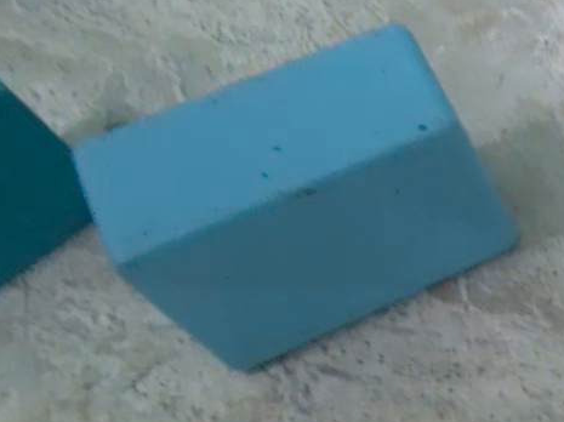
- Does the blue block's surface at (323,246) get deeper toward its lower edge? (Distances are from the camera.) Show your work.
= Normal (right, down, forward): x=0.02, y=0.45, z=-0.89
Result: Yep
